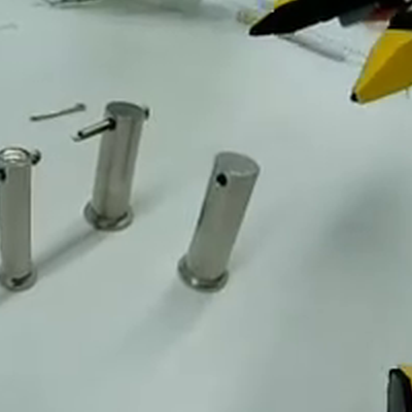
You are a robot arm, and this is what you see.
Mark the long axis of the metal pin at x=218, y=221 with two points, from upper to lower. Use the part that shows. x=238, y=153 and x=197, y=288
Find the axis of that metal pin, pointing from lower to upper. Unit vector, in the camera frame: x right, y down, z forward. x=0.21, y=-0.79, z=-0.58
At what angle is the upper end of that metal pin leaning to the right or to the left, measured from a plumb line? 1 deg to the left
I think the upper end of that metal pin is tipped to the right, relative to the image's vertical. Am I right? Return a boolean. True
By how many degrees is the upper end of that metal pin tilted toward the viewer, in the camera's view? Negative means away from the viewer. 38
